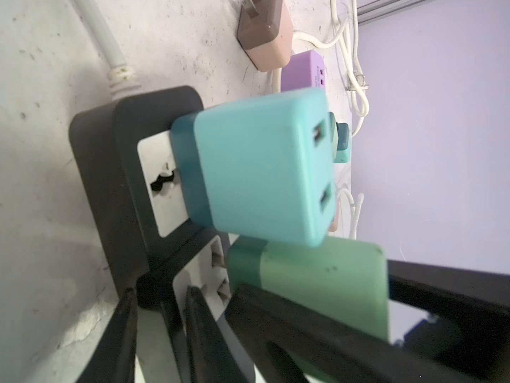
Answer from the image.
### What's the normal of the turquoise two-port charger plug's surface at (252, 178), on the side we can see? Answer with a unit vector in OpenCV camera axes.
(-0.38, 0.42, -0.82)

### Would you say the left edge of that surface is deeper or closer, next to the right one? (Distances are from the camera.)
deeper

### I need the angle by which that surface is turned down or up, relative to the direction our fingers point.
1° down

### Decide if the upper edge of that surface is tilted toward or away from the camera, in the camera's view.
toward the camera

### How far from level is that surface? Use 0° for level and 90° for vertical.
88°

